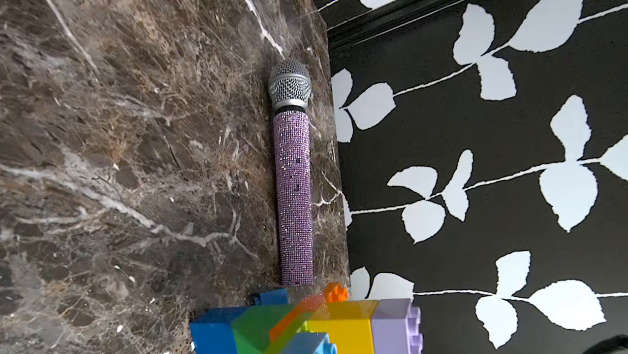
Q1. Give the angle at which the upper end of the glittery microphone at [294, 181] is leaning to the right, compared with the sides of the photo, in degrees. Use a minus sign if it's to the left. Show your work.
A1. Ends: upper [289, 59]; lower [297, 285]
Result: -2

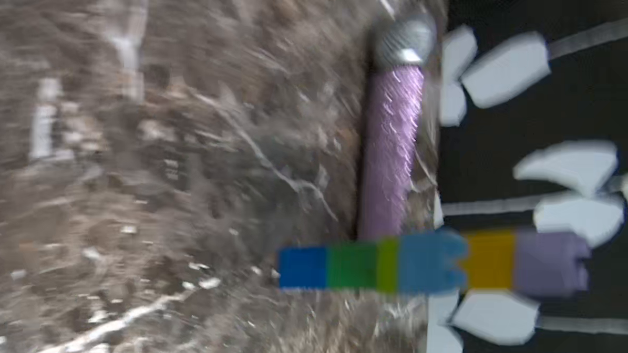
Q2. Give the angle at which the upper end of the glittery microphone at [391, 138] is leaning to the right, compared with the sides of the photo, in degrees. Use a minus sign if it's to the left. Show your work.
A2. Ends: upper [404, 18]; lower [380, 239]
Result: 6

